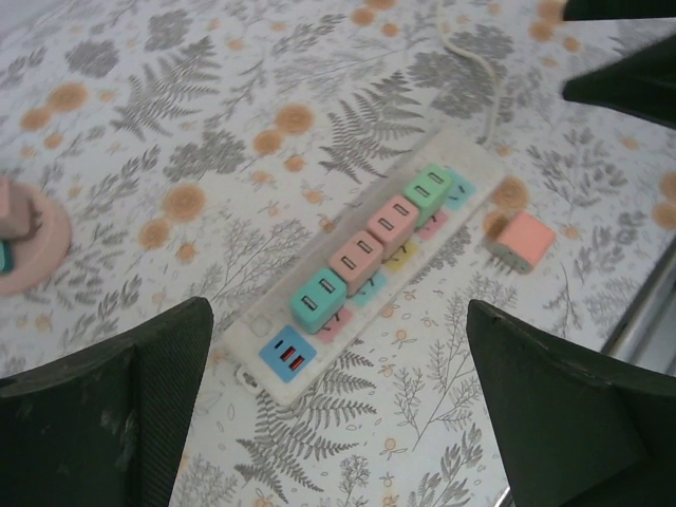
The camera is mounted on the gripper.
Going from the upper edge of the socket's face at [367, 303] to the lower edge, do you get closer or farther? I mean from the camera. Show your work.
Normal (right, down, forward): x=0.03, y=-0.36, z=-0.93
Result: Closer.
